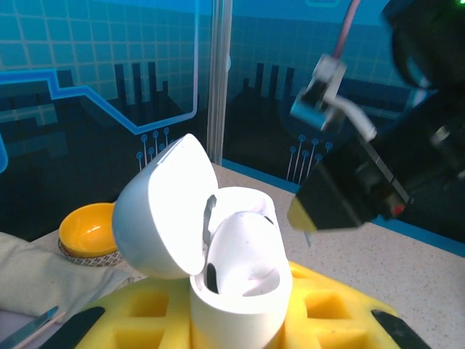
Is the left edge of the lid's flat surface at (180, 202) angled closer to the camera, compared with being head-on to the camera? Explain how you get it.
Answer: Normal (right, down, forward): [0.91, -0.39, -0.17]
Result: yes
